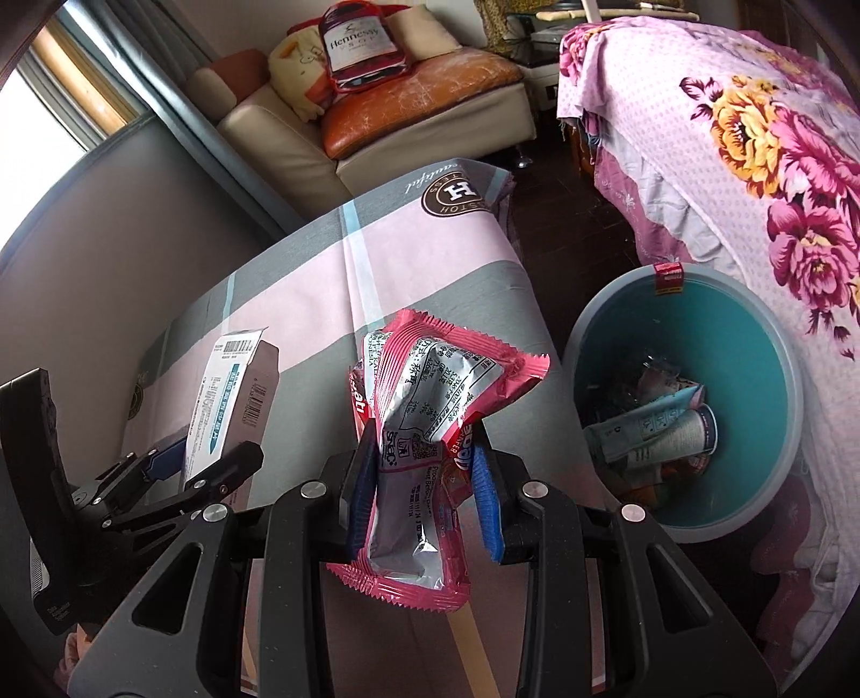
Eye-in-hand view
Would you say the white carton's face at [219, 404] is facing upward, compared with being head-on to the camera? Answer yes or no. yes
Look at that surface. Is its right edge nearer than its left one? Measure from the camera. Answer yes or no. yes
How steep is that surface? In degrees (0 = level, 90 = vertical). 2 deg
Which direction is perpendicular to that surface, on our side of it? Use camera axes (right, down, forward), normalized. x=-0.41, y=-0.43, z=-0.80
